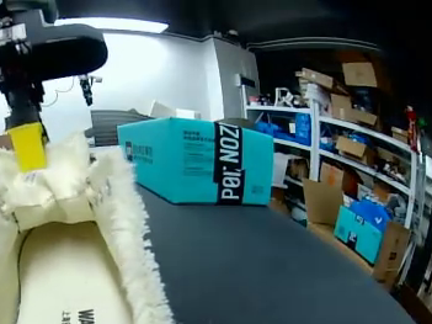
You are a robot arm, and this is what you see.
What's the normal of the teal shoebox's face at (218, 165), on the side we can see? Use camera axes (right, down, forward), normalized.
x=0.55, y=0.13, z=-0.83
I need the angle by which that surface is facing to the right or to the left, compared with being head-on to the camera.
34 degrees to the right
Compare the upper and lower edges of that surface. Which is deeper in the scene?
The lower edge
